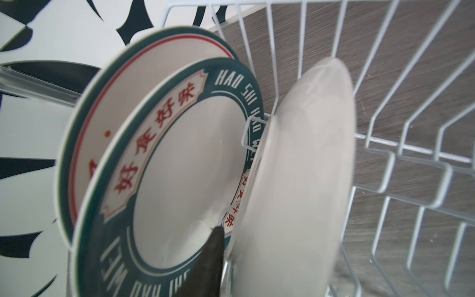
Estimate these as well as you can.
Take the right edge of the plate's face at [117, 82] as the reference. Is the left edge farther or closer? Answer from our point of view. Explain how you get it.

Normal (right, down, forward): x=0.83, y=0.25, z=-0.50
Result: closer

